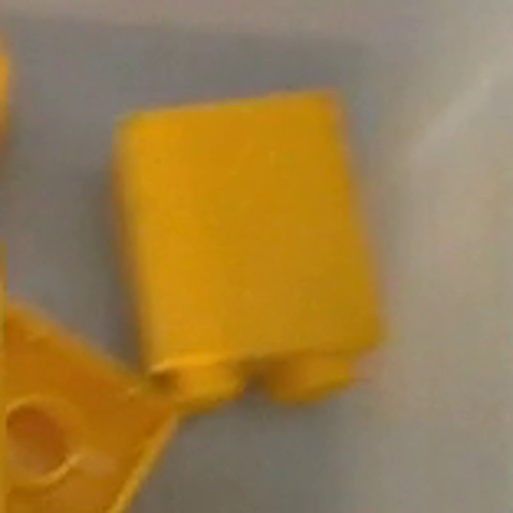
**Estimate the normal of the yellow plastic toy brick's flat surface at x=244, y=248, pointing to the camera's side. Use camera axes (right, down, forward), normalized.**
x=0.20, y=-0.23, z=-0.95

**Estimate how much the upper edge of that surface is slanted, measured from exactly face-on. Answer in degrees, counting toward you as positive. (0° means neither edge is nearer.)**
-14

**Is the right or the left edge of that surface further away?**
The right edge

